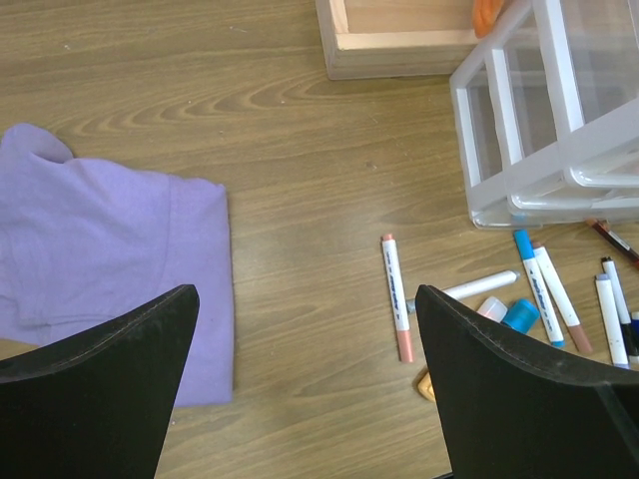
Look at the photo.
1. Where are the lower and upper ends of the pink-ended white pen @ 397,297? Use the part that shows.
408,362 and 387,234
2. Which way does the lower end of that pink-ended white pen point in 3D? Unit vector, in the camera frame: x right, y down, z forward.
[0.14, 0.98, -0.14]
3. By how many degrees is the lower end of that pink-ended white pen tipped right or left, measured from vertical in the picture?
9 degrees right
